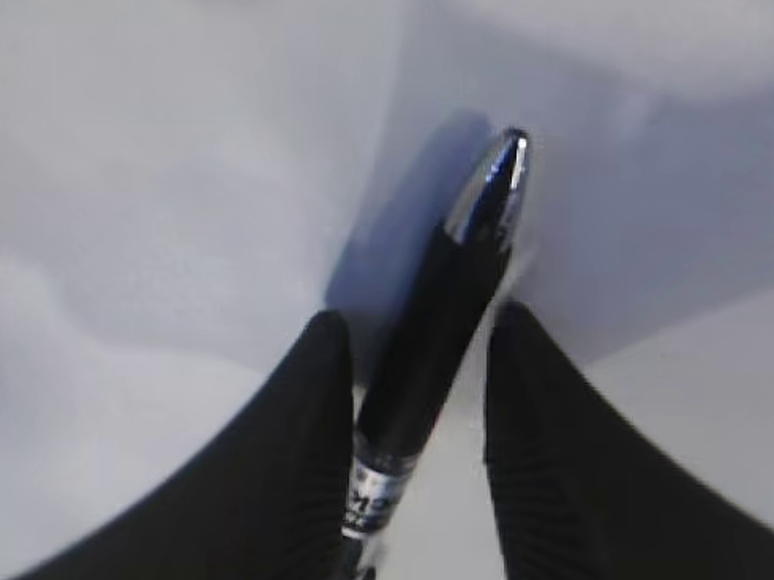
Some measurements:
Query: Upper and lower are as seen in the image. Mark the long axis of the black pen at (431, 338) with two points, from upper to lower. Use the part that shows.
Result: (515, 128) and (336, 578)
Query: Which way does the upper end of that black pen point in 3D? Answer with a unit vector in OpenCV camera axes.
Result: (0.31, -0.83, -0.46)
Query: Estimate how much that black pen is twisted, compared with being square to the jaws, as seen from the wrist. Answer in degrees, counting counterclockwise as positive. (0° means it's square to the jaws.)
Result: -19
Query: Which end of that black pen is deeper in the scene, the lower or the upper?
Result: Lower.
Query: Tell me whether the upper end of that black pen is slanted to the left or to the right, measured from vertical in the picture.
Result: Right.
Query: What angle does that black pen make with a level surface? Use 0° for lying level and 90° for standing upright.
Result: 9°.
